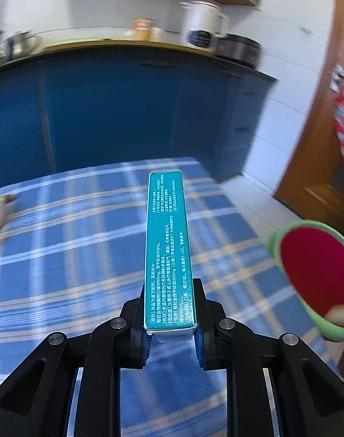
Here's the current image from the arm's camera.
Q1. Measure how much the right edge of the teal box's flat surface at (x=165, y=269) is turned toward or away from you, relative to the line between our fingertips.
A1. 4° toward

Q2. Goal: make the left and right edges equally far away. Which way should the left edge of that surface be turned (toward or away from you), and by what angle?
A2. turn it 5° toward me

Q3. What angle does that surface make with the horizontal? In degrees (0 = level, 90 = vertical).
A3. 13°

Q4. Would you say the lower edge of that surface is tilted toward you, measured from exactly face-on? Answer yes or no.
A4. yes

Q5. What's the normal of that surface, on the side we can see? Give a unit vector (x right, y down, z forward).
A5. x=-0.06, y=-0.61, z=-0.79

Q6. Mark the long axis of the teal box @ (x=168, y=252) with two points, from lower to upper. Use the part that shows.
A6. (x=173, y=334) and (x=163, y=170)

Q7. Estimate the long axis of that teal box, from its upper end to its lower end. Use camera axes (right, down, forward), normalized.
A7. x=0.06, y=0.78, z=-0.62

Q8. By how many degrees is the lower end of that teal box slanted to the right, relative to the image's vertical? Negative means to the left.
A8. 3

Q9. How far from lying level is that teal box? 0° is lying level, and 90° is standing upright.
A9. 7°

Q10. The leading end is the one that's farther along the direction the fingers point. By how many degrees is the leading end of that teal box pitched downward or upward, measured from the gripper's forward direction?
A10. 40° up

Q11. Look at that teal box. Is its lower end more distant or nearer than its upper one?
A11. nearer

